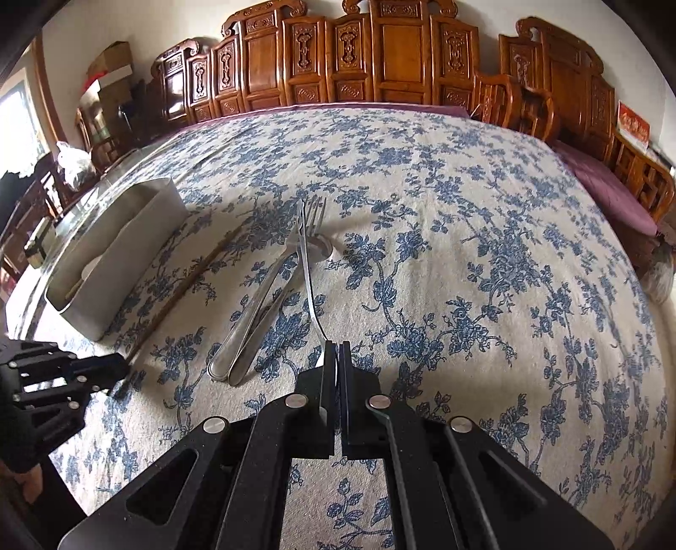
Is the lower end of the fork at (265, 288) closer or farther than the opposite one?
closer
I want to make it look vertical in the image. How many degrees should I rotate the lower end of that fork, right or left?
turn it right by 31°
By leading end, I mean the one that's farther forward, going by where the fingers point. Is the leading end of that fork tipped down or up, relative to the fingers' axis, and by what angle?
up by 39°
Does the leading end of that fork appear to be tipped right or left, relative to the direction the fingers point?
right
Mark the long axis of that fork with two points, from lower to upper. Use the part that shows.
(213, 379) and (323, 199)
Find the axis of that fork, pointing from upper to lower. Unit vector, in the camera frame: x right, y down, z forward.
(-0.34, 0.73, -0.59)
